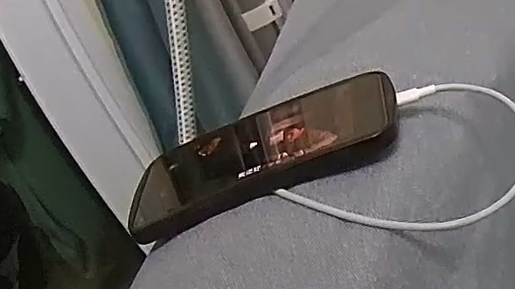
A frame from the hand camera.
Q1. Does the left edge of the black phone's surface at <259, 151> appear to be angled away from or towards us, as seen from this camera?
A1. away from us

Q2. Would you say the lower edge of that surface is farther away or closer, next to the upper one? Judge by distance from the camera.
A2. closer

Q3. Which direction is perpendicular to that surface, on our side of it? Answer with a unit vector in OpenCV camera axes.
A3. (-0.40, -0.78, -0.47)

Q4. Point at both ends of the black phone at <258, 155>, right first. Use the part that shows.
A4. <398, 104> and <124, 216>

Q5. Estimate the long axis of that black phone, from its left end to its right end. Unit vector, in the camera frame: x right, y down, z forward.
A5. (0.92, -0.32, -0.24)

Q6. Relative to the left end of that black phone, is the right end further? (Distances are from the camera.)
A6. nope

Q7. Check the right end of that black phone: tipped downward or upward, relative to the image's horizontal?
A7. upward

